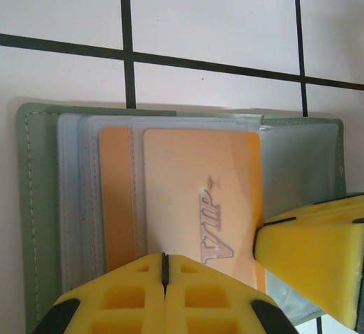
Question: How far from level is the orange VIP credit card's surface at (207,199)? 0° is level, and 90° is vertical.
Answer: 2°

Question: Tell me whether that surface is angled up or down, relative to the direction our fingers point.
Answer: up

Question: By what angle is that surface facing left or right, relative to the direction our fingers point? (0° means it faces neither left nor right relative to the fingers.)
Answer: 26° right

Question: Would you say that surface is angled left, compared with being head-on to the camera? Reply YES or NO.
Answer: NO

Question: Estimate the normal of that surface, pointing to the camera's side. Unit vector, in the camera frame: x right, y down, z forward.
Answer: x=0.46, y=-0.04, z=-0.89

